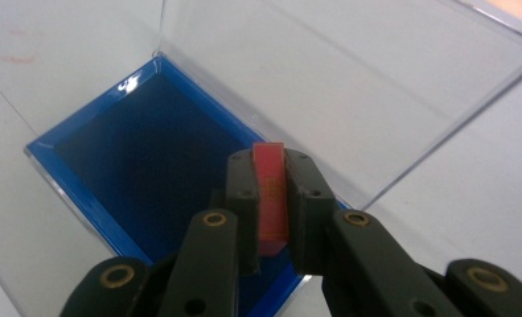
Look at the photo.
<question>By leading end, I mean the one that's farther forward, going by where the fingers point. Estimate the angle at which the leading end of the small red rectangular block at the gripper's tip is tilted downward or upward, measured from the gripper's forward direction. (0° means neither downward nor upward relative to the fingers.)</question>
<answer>43 deg up.</answer>
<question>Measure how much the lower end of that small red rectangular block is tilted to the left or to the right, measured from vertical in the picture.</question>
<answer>5 deg right.</answer>
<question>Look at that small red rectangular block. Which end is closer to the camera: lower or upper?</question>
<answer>Lower.</answer>
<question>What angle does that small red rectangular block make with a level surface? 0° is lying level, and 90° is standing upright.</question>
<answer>6 deg.</answer>
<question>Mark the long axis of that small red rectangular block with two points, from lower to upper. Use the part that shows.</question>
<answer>(278, 255) and (268, 142)</answer>
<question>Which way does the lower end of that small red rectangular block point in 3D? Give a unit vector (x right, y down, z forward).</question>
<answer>(0.06, 0.86, -0.50)</answer>
